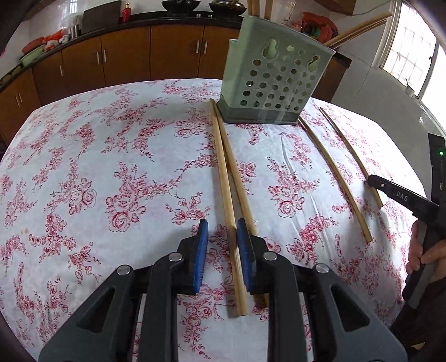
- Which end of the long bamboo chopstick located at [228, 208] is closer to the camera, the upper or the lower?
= The lower end.
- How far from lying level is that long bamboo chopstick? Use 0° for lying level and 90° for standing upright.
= 0 degrees.
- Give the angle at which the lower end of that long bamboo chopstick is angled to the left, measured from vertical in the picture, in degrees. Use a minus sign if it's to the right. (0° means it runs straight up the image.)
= -8
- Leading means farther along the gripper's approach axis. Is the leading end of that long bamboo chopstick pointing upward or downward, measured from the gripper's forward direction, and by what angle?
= 40 degrees upward.
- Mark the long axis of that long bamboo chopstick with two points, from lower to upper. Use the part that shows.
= [243, 315] and [212, 100]
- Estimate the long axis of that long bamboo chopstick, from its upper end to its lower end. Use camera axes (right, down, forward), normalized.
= (0.12, 0.81, -0.57)
